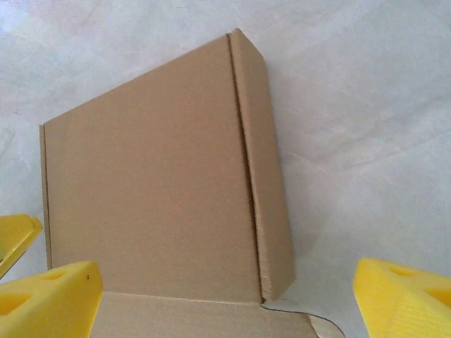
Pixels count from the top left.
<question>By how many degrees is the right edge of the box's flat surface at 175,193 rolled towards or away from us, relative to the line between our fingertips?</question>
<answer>towards by 30°</answer>
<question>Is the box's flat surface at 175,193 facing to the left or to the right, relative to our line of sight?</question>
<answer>left</answer>
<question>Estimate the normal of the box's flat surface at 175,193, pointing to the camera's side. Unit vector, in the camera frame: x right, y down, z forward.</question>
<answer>[-0.51, -0.02, -0.86]</answer>
